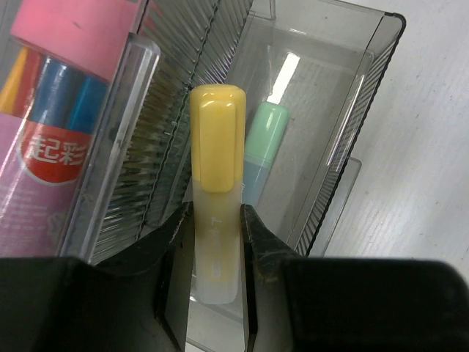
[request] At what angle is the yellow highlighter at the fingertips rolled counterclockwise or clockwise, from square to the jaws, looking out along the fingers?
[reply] clockwise by 1°
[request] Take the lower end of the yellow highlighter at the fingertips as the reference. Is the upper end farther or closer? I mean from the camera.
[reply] closer
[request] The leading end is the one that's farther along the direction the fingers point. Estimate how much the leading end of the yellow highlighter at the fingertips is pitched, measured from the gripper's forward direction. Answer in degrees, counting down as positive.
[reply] -66
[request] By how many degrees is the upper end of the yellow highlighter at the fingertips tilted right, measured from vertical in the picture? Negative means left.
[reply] 0
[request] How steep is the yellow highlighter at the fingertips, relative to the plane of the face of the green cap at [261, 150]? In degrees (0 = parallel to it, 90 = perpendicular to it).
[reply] 24°
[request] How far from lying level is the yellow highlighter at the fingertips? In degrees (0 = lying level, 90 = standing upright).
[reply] 24°
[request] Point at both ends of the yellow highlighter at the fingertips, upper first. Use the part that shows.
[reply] [216, 84] and [218, 304]
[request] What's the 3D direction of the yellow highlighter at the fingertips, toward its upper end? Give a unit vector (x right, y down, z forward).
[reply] [0.02, -0.89, -0.45]
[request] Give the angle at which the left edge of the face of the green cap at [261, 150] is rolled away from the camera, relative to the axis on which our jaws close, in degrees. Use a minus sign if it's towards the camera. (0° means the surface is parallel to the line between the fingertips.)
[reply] 10
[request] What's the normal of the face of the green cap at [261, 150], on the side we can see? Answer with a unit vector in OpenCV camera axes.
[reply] [-0.17, 0.03, -0.98]
